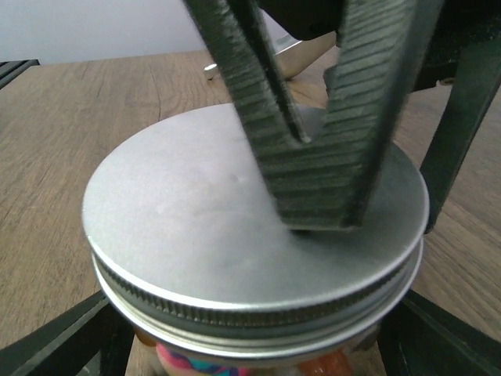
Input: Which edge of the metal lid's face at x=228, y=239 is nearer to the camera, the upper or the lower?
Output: The lower edge
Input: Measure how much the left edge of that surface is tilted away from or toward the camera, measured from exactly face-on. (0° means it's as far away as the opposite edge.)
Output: 5° away from the camera
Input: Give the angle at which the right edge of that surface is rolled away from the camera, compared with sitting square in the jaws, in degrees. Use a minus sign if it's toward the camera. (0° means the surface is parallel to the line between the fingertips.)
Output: 0
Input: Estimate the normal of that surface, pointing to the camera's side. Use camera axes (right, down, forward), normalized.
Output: (-0.01, -0.78, -0.63)
